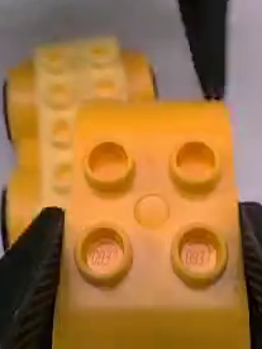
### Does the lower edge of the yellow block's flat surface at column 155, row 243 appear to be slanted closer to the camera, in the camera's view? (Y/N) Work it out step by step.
Normal (right, down, forward): (-0.01, -0.29, -0.96)
Result: Y

